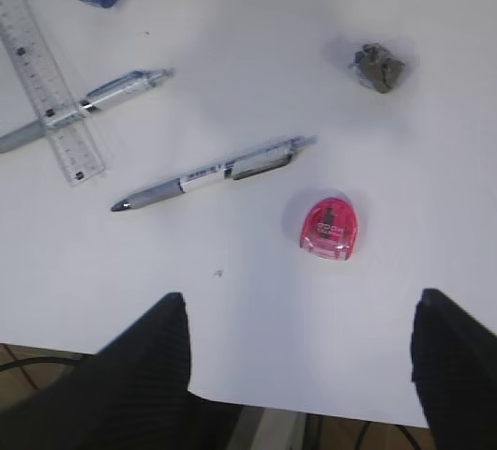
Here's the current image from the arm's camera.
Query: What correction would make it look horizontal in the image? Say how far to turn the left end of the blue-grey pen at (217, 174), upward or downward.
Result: Turn it upward by 17°.
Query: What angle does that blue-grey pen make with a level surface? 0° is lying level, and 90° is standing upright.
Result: 1°.
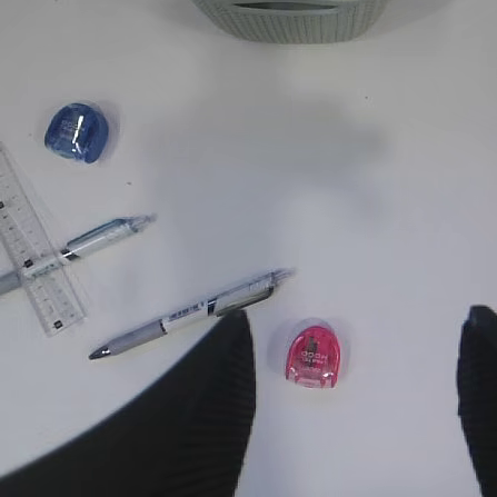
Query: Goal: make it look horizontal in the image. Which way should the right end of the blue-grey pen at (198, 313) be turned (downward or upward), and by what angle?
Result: Turn it downward by 22°.
